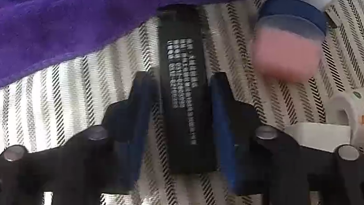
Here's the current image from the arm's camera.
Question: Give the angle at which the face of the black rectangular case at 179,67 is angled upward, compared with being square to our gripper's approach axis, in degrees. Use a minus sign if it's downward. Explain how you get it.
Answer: Normal (right, down, forward): x=-0.03, y=-0.14, z=-0.99
Fingers: x=-0.02, y=-0.57, z=0.82
Result: 43

